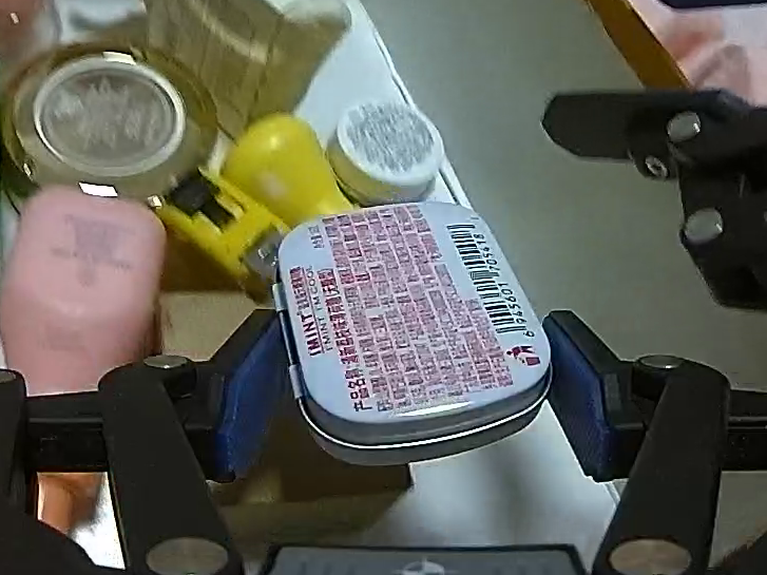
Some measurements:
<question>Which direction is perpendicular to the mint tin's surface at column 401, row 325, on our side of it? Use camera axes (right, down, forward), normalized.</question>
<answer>[0.01, -0.69, -0.72]</answer>
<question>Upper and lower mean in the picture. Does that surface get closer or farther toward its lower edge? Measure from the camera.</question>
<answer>Closer</answer>
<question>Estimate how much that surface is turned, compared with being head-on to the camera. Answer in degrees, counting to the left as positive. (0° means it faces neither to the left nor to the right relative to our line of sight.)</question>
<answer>-2</answer>
